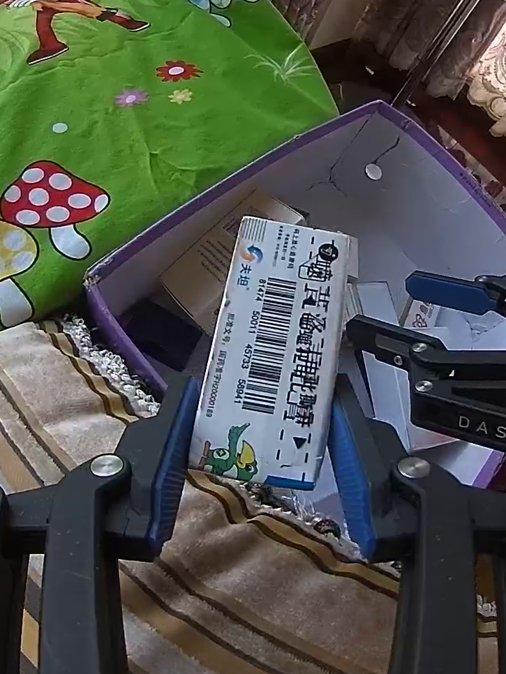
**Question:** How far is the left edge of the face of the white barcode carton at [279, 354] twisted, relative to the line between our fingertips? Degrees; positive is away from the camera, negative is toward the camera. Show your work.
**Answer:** Normal (right, down, forward): [0.03, -0.30, -0.95]
Line between the fingertips: [1.00, 0.01, 0.00]
Result: -1

